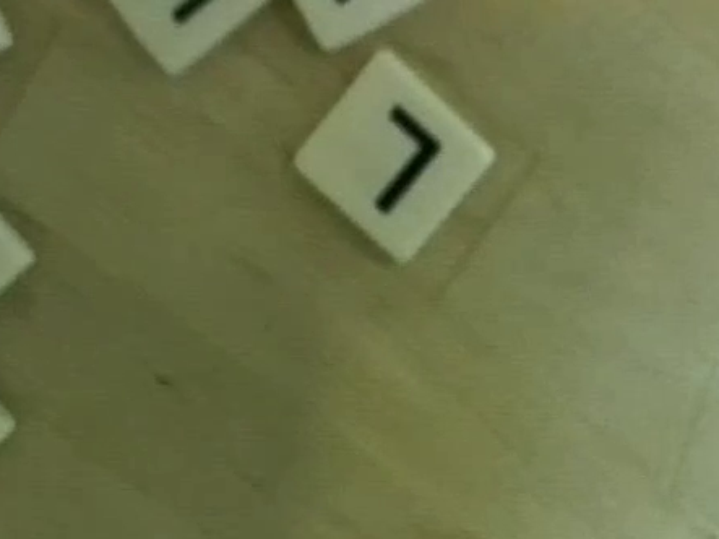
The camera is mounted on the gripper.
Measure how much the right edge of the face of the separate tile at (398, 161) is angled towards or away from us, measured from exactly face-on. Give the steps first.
Normal (right, down, forward): [-0.14, 0.09, -0.99]
Result: Towards by 7 degrees.
